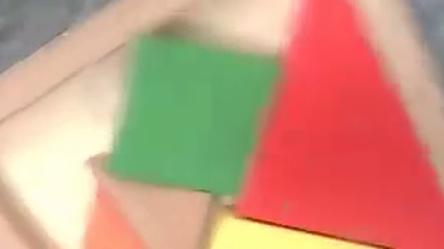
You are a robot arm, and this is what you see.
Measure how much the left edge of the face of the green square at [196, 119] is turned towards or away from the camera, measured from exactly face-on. Towards the camera by 2 degrees.
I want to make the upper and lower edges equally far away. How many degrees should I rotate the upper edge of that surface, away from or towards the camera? Turn it away from the camera by 14 degrees.
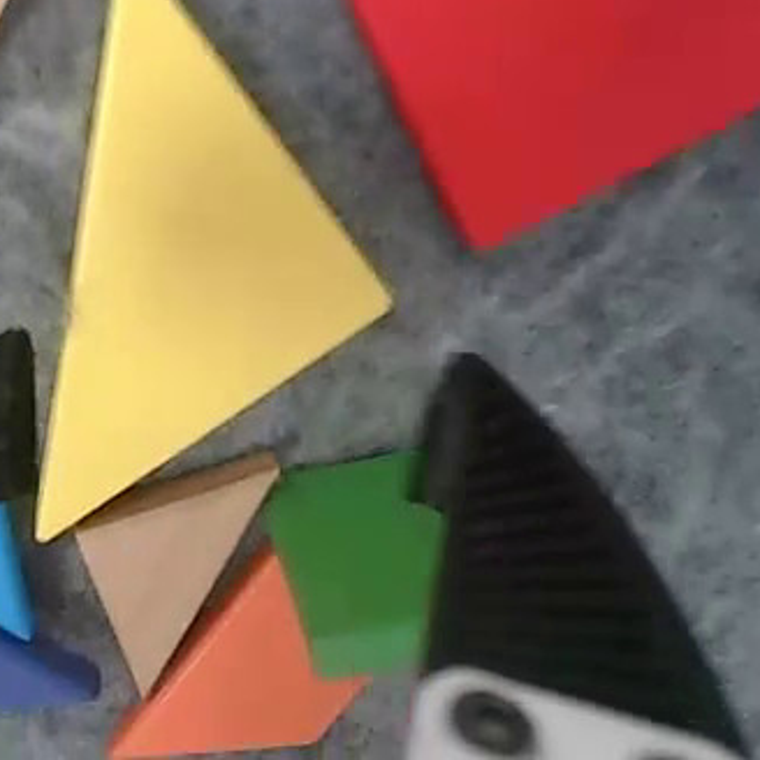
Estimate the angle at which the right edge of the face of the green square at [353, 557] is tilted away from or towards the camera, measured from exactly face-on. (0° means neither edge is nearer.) Towards the camera by 5 degrees.
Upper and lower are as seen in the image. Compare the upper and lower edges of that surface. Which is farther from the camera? The upper edge.
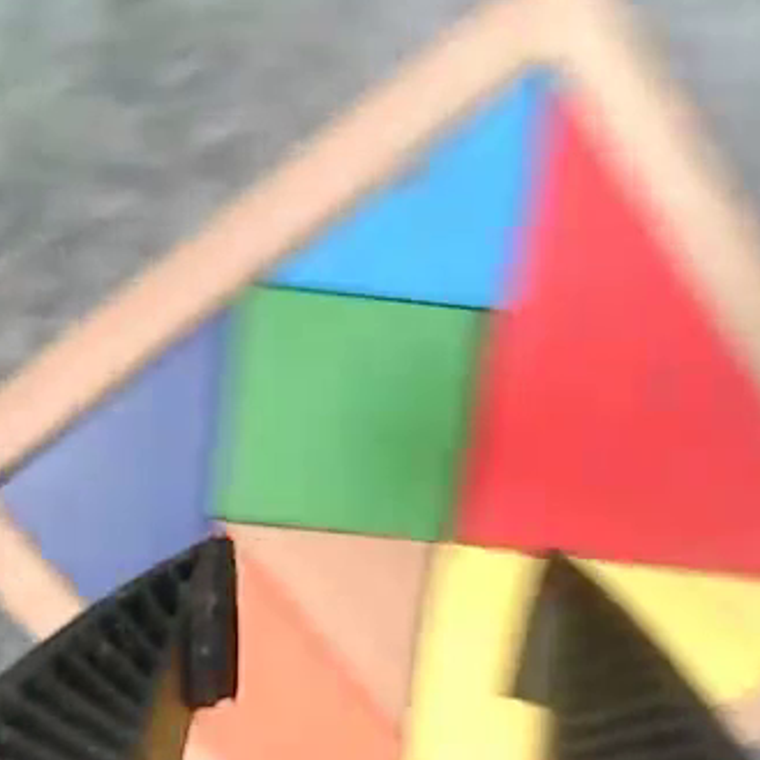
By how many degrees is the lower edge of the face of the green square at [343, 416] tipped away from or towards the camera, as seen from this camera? Away from the camera by 13 degrees.
